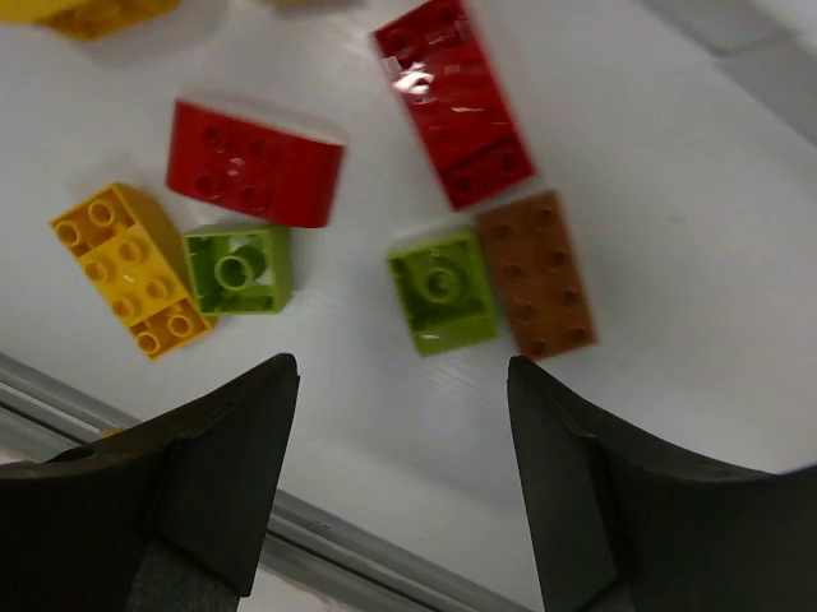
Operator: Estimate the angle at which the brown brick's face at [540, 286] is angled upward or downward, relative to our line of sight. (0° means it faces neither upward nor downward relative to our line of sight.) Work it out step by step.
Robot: Normal (right, down, forward): (-0.03, 0.32, -0.95)
Result: 17 degrees down
